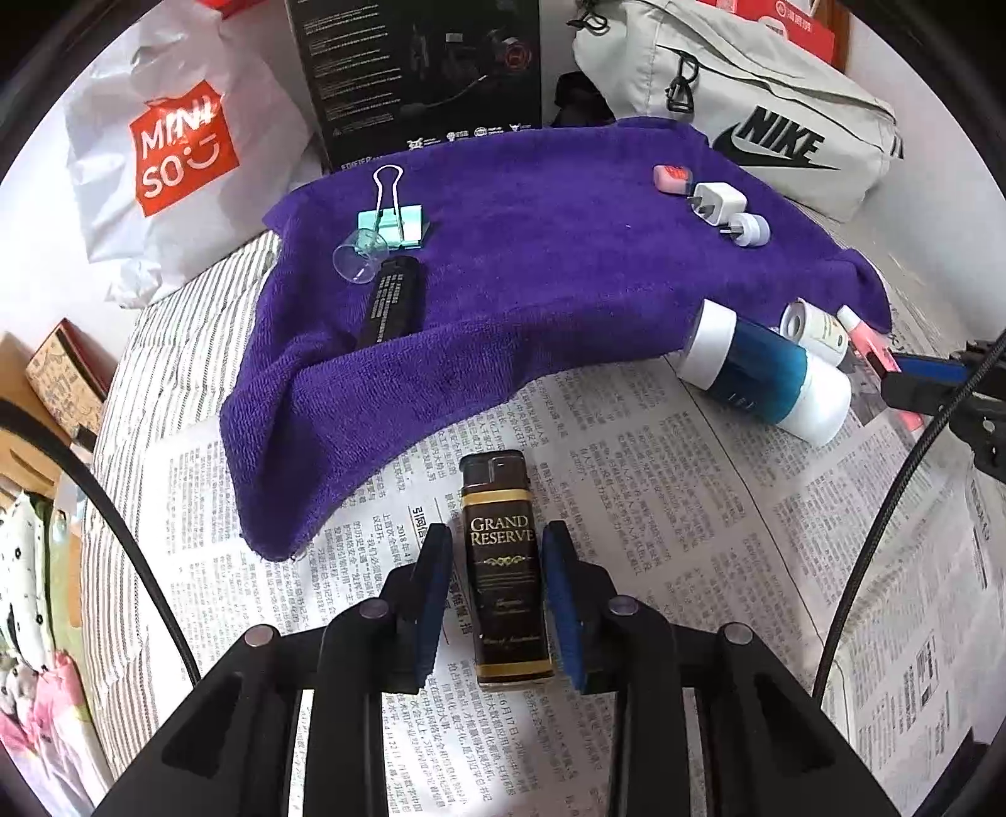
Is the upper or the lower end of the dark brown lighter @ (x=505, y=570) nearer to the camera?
Lower.
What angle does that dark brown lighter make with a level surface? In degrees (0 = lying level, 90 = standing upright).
2 degrees.
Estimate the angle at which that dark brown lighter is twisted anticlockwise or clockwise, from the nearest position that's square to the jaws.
Anticlockwise by 5 degrees.
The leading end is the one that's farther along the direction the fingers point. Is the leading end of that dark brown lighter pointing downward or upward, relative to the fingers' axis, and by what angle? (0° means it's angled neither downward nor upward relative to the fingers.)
Up by 47 degrees.
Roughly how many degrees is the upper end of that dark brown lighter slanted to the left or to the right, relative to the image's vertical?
Left by 4 degrees.
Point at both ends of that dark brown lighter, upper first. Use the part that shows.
(x=496, y=450) and (x=514, y=689)
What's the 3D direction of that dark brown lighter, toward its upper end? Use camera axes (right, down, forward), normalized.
[-0.08, -0.85, 0.52]
